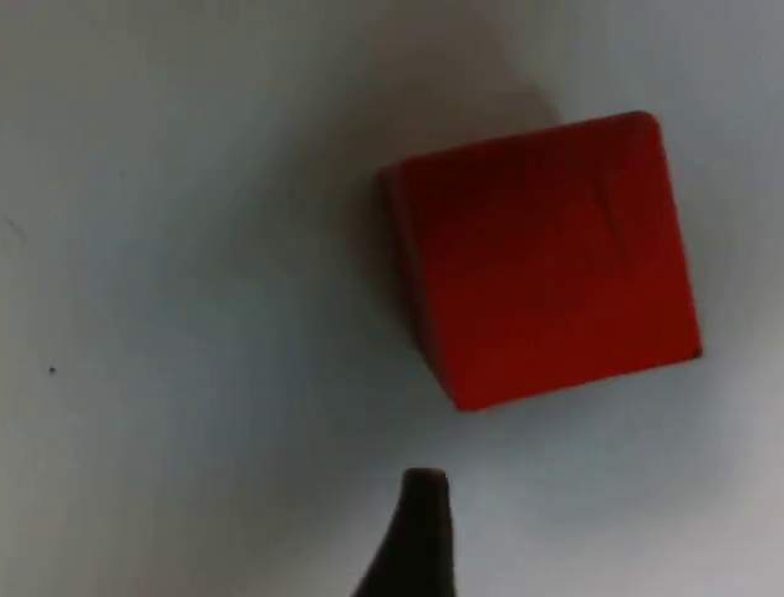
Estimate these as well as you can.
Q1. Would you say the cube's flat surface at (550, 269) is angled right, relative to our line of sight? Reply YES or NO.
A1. YES

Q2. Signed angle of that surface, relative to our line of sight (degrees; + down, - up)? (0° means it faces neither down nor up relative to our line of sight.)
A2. 1

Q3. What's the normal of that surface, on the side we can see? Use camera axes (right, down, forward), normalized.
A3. [0.09, 0.05, -0.99]

